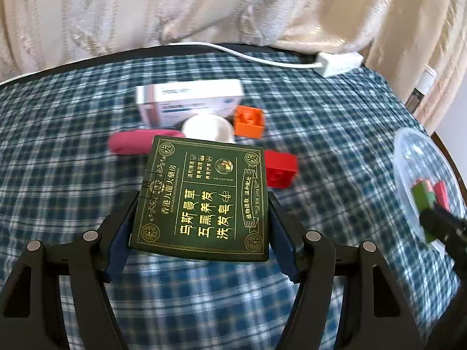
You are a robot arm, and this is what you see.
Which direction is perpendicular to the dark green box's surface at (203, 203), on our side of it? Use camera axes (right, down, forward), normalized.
[0.21, -0.43, -0.88]
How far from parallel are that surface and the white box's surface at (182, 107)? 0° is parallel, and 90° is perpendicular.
76°
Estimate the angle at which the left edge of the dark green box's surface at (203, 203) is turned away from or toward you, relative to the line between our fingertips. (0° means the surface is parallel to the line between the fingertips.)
Toward me by 4°
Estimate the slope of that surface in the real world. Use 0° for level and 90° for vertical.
7°
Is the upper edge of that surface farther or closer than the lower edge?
Farther
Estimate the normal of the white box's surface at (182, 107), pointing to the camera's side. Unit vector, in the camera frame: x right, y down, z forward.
[0.19, 0.97, -0.16]
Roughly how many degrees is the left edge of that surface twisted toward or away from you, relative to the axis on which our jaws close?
Toward me by 9°
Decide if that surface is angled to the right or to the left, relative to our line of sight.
To the right
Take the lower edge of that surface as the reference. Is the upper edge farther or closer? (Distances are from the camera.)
Closer
